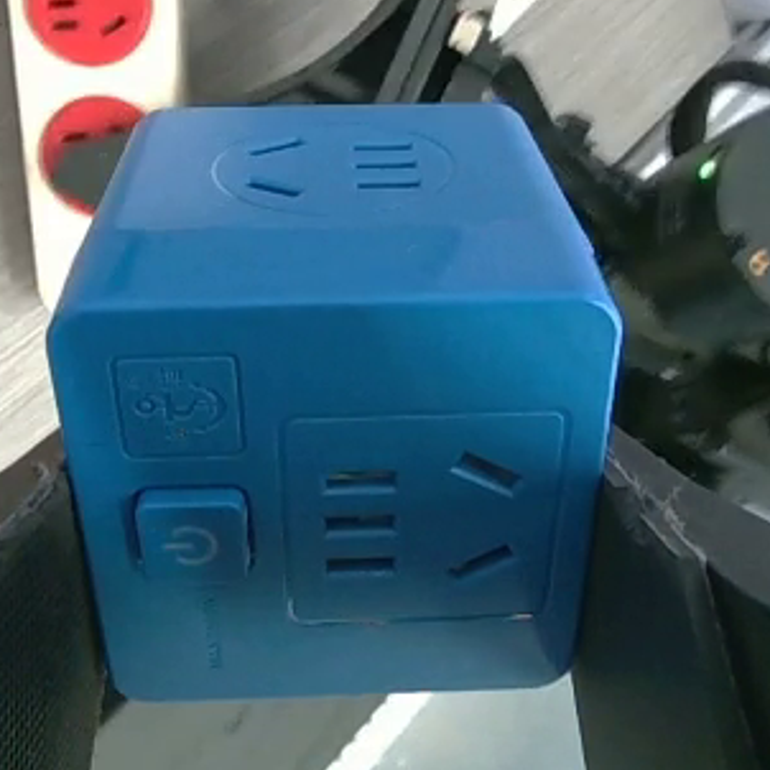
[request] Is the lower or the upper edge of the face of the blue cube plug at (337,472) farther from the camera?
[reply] The lower edge.
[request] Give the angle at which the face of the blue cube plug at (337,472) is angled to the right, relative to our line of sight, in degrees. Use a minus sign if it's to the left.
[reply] 3
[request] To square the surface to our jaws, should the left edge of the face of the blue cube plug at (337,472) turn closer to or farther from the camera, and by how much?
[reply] Turn it 4 degrees farther from the camera.
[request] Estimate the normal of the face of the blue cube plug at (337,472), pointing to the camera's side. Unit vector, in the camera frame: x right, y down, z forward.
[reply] [0.09, 0.50, -0.86]
